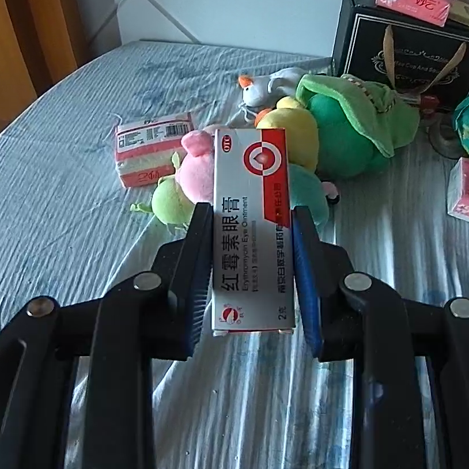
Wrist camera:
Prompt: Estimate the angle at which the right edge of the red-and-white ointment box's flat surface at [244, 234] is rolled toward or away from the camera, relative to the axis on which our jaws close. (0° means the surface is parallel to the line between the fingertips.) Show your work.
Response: Normal (right, down, forward): [-0.03, -0.17, -0.99]
Line between the fingertips: [1.00, 0.01, -0.03]
Result: 0°.

